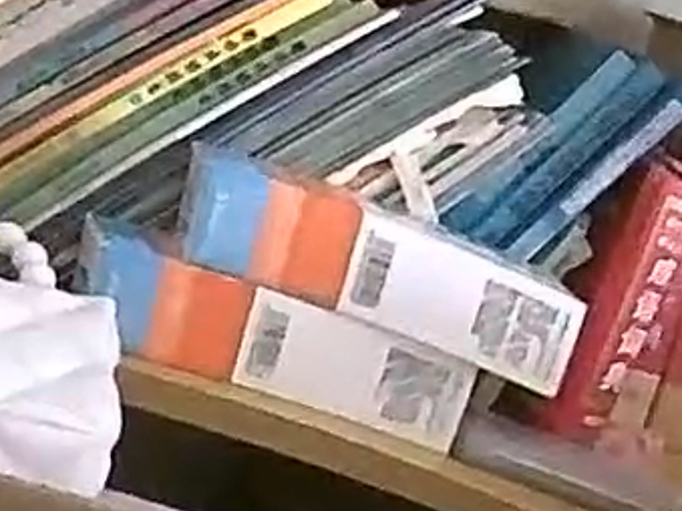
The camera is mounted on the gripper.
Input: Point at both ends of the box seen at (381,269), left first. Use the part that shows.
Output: (184,200) and (573,351)
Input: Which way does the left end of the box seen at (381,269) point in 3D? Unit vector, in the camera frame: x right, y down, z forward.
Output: x=-0.92, y=-0.29, z=-0.24
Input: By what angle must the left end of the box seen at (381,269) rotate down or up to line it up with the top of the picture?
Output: turn it down by 21 deg
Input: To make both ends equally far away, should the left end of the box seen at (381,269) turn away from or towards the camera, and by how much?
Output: turn it away from the camera by 16 deg
